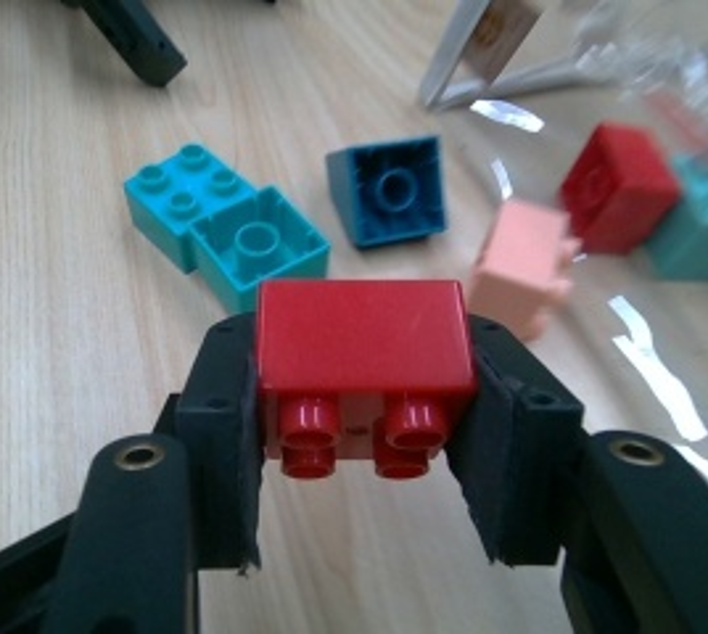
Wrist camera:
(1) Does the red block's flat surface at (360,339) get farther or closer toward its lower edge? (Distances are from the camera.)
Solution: closer
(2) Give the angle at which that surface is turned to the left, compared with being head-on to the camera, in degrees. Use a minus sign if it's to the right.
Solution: -5
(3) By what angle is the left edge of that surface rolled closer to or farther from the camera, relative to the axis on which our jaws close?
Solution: 1° farther from the camera
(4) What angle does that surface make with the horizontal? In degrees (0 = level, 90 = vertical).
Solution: 4°
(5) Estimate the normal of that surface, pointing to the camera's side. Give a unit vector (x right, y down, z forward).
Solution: (0.06, -0.53, -0.84)
